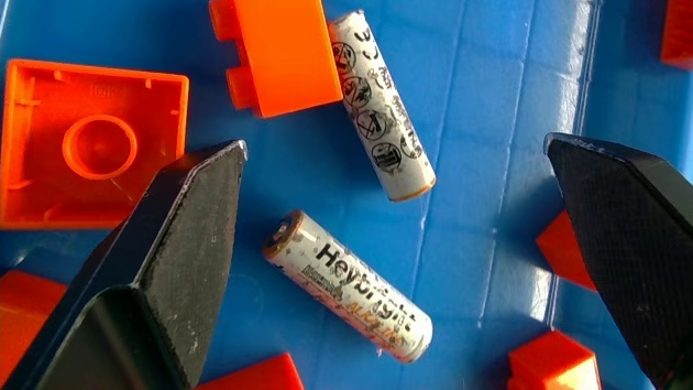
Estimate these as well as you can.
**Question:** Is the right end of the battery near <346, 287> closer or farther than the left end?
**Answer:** farther

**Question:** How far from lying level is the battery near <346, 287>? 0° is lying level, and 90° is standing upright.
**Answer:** 1°

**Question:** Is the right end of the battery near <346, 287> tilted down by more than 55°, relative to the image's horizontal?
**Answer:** no

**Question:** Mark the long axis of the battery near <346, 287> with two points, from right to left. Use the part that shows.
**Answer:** <425, 350> and <274, 230>

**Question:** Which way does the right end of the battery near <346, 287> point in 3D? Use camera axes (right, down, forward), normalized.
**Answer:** x=0.71, y=0.61, z=0.35

